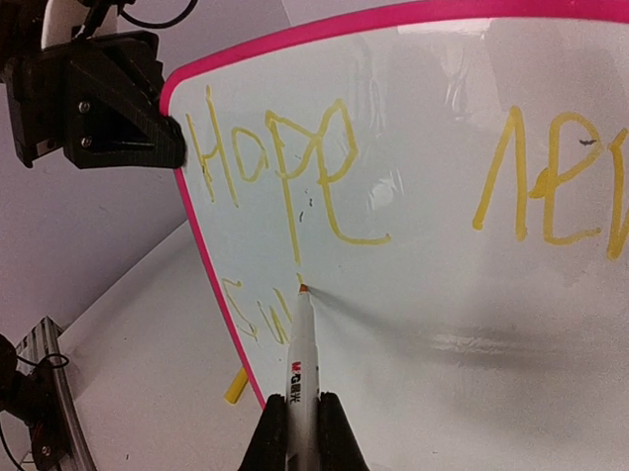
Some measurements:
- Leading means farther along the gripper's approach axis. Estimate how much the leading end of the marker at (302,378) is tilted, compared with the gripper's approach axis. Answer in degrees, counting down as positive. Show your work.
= Ends: upper (303,285); lower (302,470)
Axis, lower to upper (right, down, forward): (-0.03, -0.41, 0.91)
Fingers: (-0.03, -0.45, 0.89)
Result: 2
